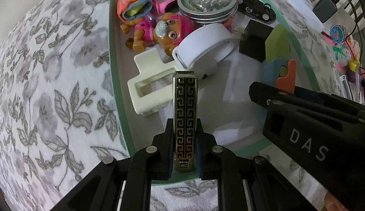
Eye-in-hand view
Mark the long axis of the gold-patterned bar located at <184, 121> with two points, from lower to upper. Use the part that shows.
<184, 171> and <184, 71>
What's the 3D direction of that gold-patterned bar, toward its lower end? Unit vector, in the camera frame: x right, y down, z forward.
[0.00, 0.97, 0.26]
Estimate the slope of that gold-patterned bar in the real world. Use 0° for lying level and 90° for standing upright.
24 deg.
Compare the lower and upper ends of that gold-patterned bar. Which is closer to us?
The upper end.
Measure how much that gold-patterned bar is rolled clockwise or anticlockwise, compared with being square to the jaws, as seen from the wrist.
0 deg.
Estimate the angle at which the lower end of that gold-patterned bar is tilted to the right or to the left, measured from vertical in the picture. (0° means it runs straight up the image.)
0 deg.
